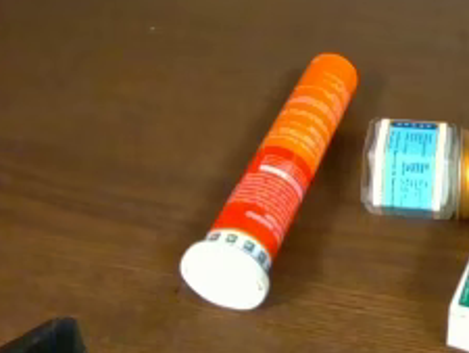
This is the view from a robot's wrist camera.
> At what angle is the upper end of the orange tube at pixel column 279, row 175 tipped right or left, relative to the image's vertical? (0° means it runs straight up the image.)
27° right
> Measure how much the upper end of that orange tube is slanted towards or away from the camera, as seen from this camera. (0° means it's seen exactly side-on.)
42° away from the camera
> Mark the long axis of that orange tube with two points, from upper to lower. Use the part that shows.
column 341, row 56 and column 213, row 302
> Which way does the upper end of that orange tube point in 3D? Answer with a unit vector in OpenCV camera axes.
[0.39, -0.68, 0.62]
